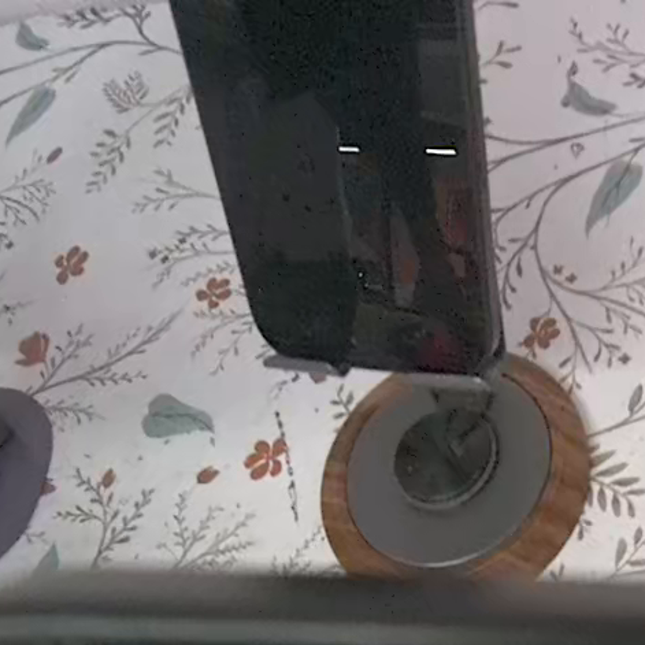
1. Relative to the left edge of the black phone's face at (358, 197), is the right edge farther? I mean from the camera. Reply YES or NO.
NO
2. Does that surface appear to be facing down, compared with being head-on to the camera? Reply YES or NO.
YES
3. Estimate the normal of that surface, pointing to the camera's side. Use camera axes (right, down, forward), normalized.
x=-0.51, y=0.40, z=-0.76
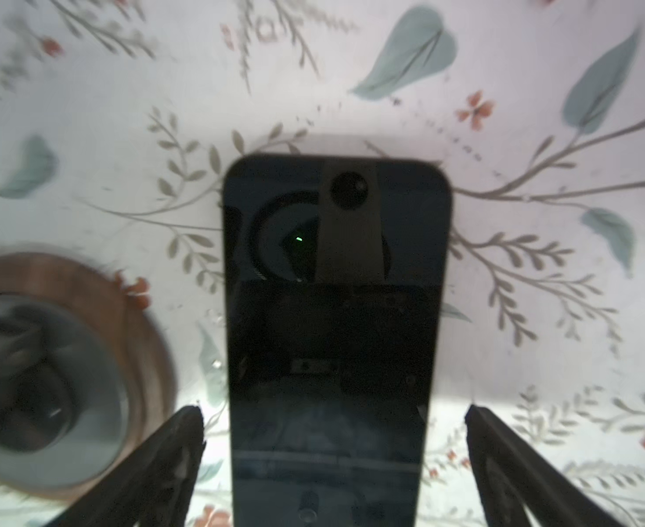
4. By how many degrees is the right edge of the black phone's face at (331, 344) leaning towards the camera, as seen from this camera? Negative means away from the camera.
3
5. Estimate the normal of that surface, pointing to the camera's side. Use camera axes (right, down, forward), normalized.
x=-0.08, y=0.23, z=-0.97
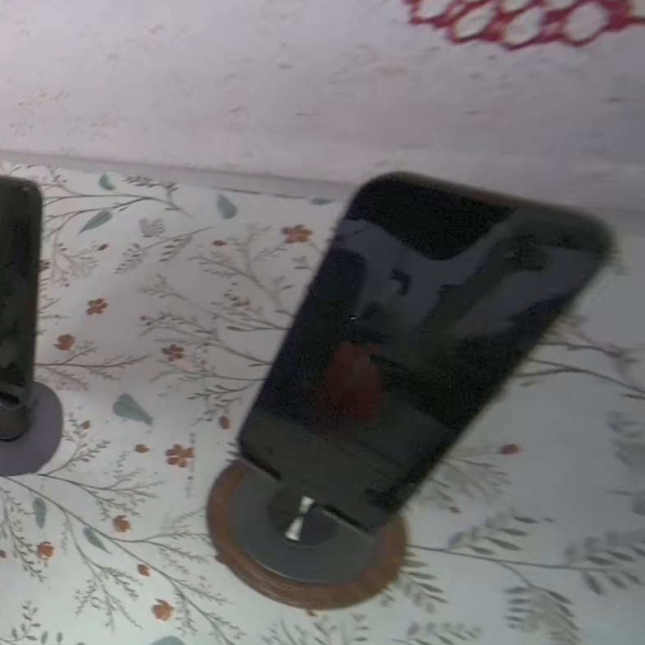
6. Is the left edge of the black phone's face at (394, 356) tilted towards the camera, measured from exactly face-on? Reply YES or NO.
NO
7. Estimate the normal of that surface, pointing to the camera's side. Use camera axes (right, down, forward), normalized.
x=-0.41, y=0.33, z=-0.85
